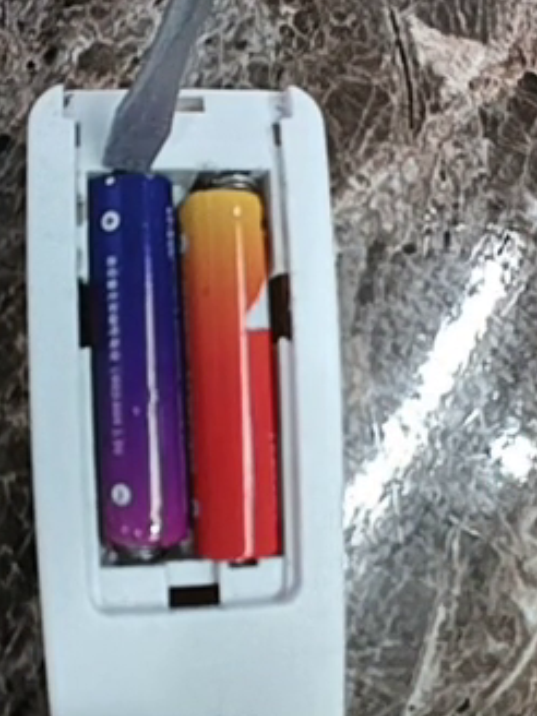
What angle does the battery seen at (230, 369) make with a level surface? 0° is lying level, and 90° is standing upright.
0°
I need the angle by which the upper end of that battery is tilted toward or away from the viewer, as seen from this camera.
4° away
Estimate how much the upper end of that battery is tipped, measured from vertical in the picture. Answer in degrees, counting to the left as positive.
4
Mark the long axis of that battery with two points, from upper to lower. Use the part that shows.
(216, 177) and (242, 560)
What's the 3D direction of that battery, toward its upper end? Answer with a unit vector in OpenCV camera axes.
[-0.07, -0.99, 0.07]
